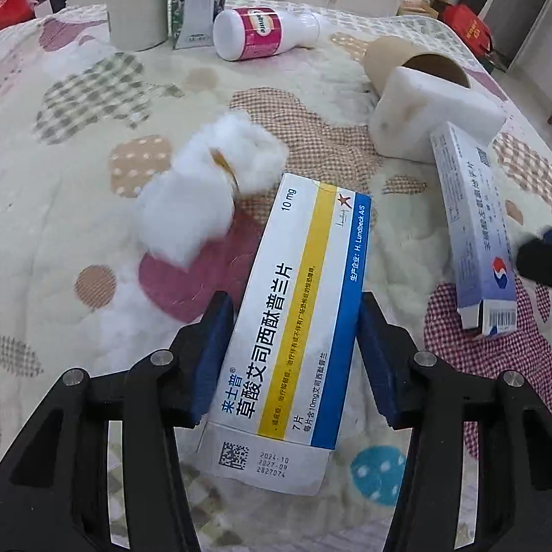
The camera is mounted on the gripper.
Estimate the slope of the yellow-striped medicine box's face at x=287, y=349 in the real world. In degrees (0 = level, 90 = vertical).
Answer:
2°
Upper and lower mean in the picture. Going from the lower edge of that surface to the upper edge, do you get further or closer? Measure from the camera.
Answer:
further
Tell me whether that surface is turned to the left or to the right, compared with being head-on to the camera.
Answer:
right
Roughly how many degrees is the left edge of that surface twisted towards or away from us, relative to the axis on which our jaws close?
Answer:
9° towards
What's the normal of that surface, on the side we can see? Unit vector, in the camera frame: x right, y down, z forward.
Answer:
x=0.12, y=-0.39, z=-0.91
